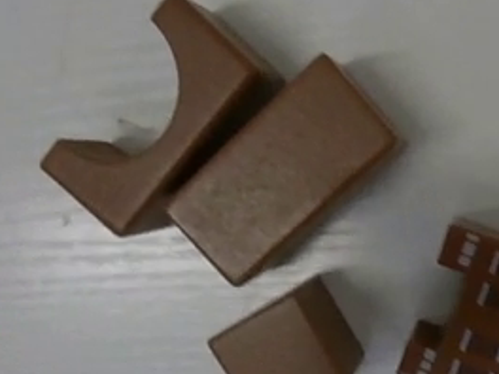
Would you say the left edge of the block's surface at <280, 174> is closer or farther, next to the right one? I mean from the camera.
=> Farther
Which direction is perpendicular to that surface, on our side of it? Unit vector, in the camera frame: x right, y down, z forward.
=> [-0.28, 0.06, -0.96]
